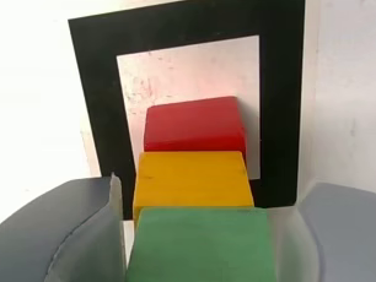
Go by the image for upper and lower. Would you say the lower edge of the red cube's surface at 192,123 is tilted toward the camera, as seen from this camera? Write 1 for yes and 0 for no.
1
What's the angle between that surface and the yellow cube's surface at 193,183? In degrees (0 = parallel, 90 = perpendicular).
3°.
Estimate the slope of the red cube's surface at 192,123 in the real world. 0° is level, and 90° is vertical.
87°.
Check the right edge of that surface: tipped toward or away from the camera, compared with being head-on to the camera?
Toward.
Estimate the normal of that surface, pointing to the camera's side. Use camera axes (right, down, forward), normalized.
x=-0.09, y=-0.88, z=-0.47
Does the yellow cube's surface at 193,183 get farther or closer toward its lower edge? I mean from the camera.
Closer.
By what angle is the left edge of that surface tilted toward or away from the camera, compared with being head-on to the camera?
2° away.
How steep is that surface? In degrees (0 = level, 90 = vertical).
88°.
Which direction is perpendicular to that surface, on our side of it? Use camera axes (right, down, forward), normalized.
x=-0.03, y=-0.89, z=-0.46
